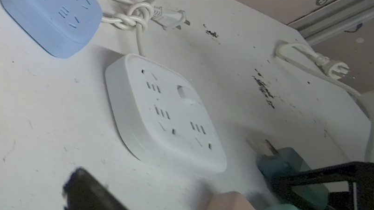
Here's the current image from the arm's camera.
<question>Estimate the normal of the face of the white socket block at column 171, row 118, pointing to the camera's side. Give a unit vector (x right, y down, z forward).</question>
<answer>x=0.77, y=-0.45, z=-0.45</answer>
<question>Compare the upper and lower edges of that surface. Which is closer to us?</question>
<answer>lower</answer>
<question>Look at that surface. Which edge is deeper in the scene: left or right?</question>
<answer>right</answer>
